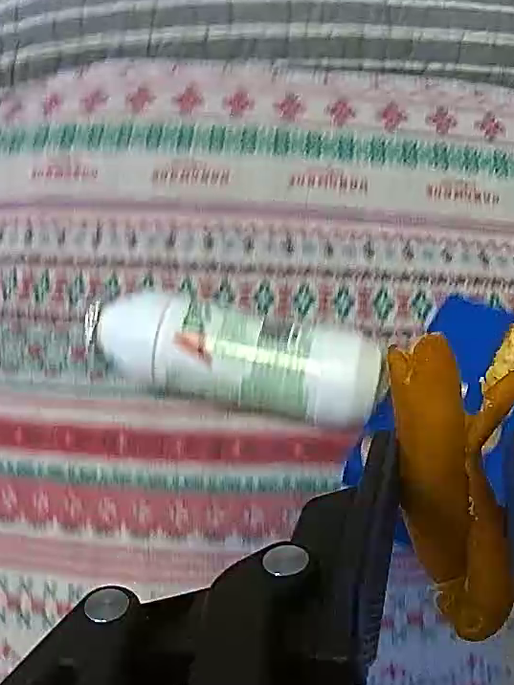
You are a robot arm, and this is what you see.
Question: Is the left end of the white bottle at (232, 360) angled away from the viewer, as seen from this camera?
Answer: Yes

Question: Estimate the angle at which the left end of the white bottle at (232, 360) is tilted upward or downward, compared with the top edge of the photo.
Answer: Up by 15 degrees

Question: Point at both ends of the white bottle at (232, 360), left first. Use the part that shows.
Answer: (86, 319) and (381, 396)

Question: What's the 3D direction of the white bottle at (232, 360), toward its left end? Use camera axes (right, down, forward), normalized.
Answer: (-0.96, -0.23, 0.15)

